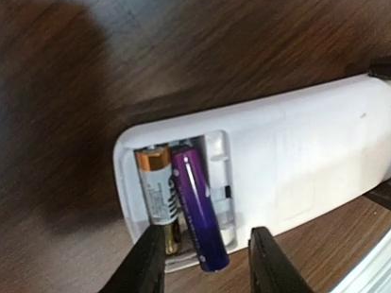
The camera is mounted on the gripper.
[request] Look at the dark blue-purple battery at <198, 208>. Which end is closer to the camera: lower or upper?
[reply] Upper.
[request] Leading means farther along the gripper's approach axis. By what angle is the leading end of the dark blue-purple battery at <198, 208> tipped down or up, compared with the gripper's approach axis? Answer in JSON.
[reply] {"direction": "up", "degrees": 68}
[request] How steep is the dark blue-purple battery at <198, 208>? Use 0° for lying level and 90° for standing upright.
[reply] 13°.
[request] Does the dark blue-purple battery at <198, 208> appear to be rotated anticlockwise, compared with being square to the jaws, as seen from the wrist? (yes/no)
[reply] Yes.
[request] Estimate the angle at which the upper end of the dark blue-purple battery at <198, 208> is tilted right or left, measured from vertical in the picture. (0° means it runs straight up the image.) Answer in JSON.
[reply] {"direction": "left", "degrees": 16}
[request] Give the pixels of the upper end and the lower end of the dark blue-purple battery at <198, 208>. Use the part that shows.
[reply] <181, 146> and <216, 271>
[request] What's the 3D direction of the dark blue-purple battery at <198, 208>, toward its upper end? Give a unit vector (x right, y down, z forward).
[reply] (-0.23, -0.94, -0.25)
